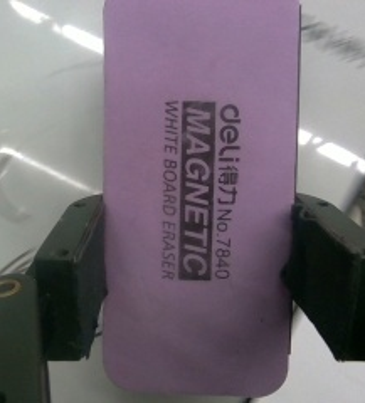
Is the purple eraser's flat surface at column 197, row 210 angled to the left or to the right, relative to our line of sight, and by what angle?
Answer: 2° right.
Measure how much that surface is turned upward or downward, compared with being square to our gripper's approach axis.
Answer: 11° up.
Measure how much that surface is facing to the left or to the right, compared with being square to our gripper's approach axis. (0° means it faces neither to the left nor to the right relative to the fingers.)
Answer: 3° left.
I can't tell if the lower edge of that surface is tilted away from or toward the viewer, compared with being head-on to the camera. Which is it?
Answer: Away.
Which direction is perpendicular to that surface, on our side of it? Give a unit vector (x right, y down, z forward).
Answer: (0.00, 0.13, -0.99)
